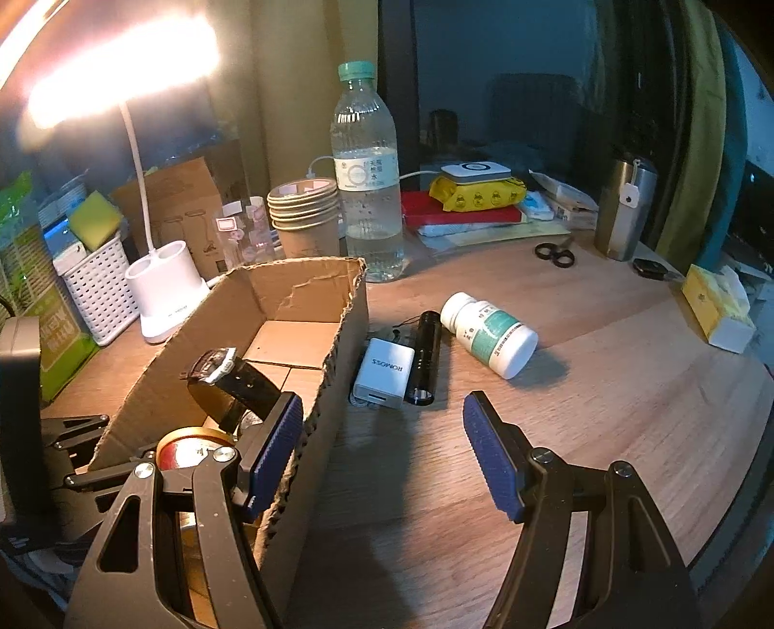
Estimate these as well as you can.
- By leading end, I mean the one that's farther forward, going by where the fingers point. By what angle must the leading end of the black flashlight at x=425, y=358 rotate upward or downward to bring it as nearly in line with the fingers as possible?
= turn it downward by 27 degrees
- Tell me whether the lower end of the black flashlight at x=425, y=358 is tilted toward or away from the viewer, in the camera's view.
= toward the viewer
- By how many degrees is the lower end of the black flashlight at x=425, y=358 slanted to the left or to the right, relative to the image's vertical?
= to the left by 7 degrees
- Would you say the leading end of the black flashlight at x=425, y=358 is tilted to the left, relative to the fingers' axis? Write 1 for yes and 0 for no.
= 0
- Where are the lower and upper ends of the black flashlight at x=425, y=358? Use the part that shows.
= x=418, y=406 and x=430, y=310
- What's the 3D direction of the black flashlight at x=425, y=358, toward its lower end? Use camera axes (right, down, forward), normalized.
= (-0.18, 0.65, -0.74)
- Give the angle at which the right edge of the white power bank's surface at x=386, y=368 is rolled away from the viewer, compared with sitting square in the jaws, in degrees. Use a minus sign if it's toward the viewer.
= 6
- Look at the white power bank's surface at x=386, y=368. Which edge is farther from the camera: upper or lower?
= the upper edge
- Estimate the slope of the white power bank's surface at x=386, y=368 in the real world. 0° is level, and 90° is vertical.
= 15 degrees
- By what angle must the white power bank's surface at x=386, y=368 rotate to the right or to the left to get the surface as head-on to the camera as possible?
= turn it to the left by 8 degrees
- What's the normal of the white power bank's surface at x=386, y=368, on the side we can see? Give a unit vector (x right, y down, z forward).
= (0.12, -0.62, -0.77)
